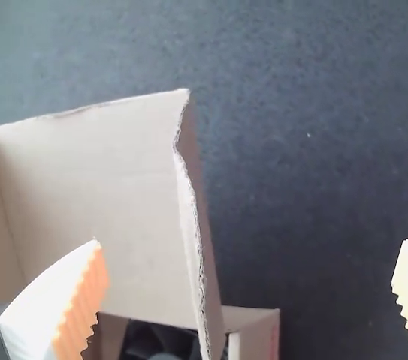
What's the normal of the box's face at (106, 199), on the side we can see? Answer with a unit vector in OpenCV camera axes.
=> (-0.40, 0.13, -0.91)
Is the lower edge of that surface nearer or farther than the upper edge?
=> farther
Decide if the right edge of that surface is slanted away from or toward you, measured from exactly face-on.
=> toward
